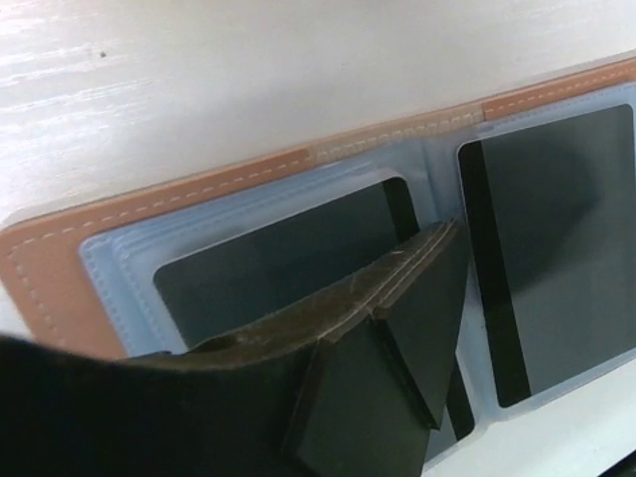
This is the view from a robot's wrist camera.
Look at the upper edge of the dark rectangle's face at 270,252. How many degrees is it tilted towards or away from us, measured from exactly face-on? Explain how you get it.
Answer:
Normal (right, down, forward): x=0.16, y=0.42, z=-0.90
Result: Towards us by 26 degrees
